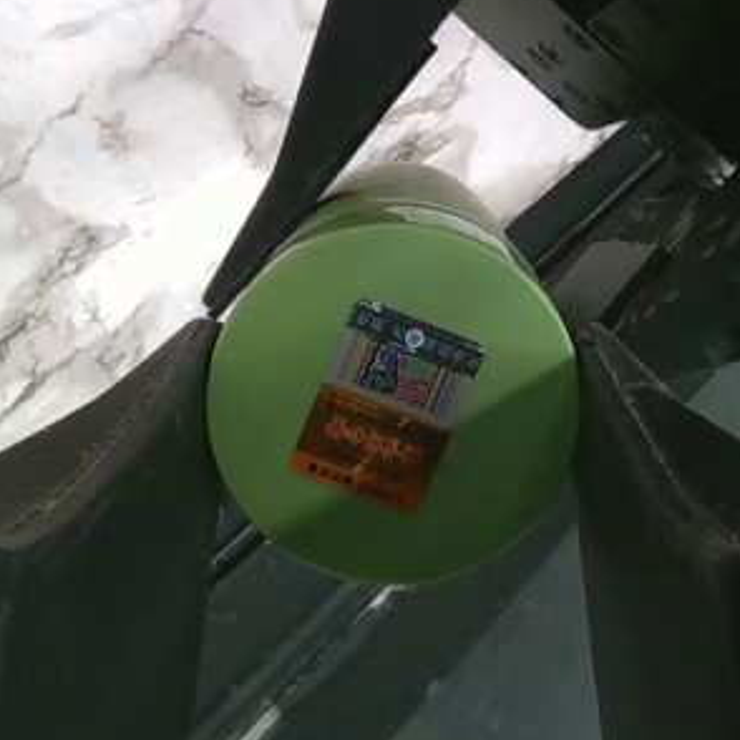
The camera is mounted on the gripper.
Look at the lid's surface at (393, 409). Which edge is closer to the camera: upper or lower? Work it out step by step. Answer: Normal (right, down, forward): (-0.01, 0.27, -0.96)
Result: upper
